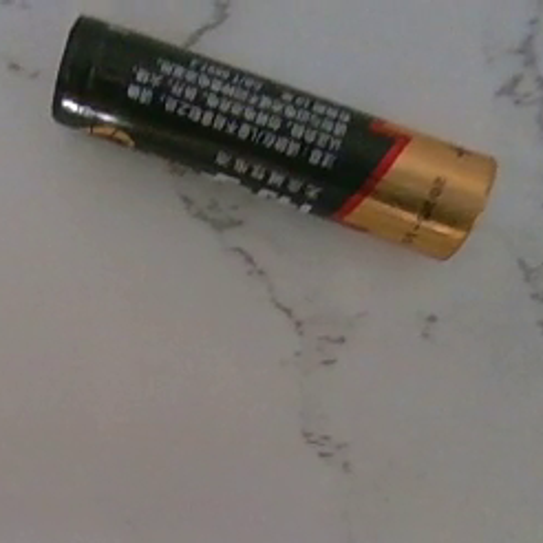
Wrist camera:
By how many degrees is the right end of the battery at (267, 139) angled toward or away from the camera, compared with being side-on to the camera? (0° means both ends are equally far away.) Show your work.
Ends: right (477, 219); left (62, 62)
Axis, left to right (right, down, forward): [0.92, 0.37, 0.08]
Result: Away from the camera by 1 deg.

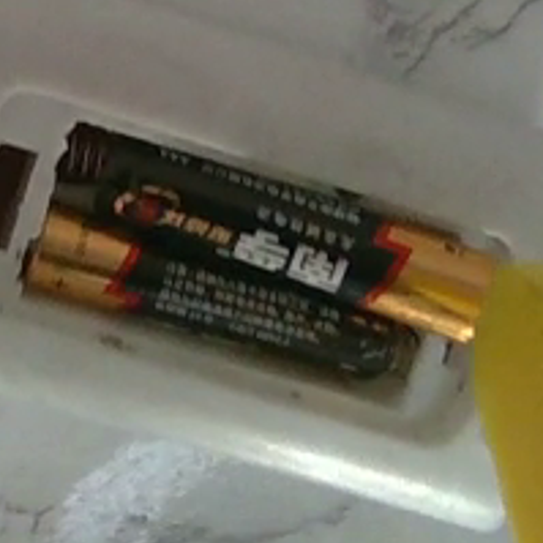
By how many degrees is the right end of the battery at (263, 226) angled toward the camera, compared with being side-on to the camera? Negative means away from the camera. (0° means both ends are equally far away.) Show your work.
Ends: right (488, 295); left (58, 163)
Axis, left to right (right, down, forward): [0.95, 0.27, 0.16]
Result: -9

